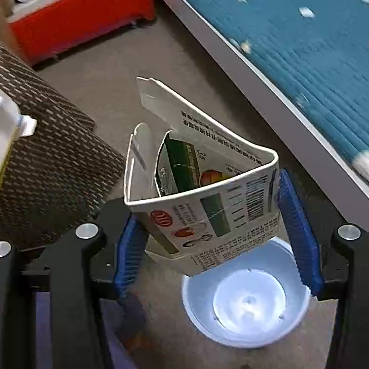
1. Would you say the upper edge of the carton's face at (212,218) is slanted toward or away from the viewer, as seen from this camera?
Toward the viewer
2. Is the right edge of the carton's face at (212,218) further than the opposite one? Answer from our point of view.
Yep
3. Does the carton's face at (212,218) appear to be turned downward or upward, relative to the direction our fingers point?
Downward
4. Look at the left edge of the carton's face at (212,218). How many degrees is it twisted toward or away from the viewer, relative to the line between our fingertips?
Toward the viewer by 21°
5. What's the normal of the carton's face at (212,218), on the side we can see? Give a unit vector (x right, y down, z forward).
[0.29, 0.73, -0.62]
